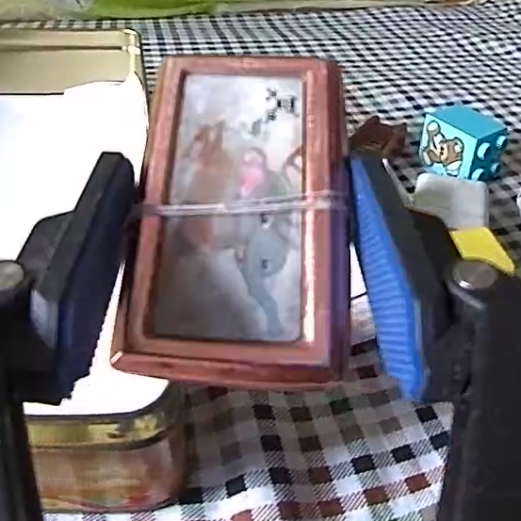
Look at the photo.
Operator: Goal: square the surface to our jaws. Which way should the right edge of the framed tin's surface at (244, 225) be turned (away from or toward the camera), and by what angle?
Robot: Turn it away from the camera by 1°
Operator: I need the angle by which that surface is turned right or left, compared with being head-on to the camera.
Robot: Right by 1°
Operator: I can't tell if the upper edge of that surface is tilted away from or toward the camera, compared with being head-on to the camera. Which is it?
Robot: Away from the camera
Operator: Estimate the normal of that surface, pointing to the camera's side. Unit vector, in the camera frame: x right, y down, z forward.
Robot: (0.03, -0.30, -0.95)
